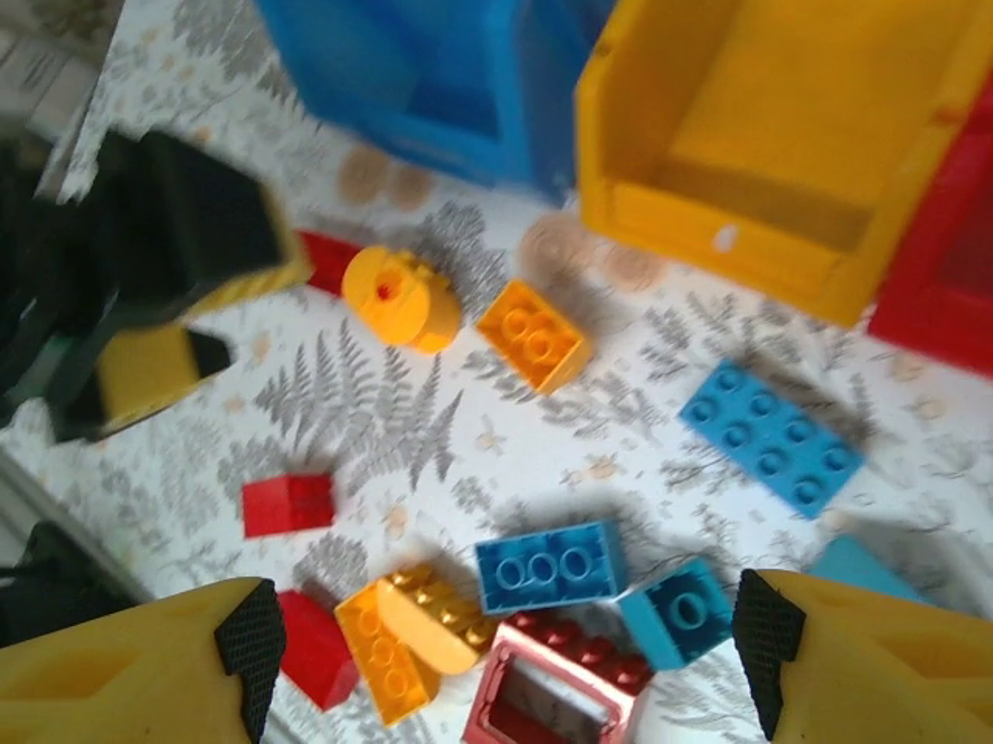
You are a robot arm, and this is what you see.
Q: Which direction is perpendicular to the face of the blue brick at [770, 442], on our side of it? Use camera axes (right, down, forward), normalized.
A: [-0.47, -0.14, -0.87]
